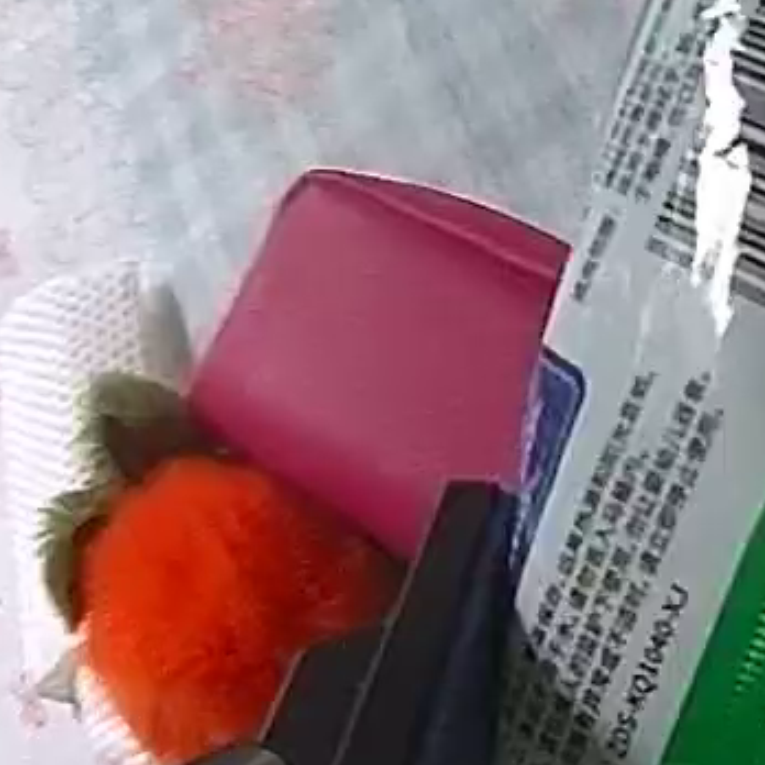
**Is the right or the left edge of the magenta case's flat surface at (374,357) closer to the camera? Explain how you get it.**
Normal (right, down, forward): [-0.46, -0.19, -0.87]
Result: The right edge

